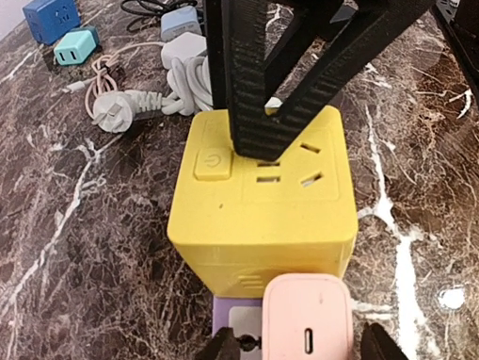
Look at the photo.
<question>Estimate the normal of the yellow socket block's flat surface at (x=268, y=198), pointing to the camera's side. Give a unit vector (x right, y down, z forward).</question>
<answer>[-0.17, -0.57, -0.80]</answer>
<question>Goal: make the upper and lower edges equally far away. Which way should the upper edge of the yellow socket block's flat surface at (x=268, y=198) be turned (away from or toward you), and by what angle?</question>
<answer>turn it toward me by 32 deg</answer>
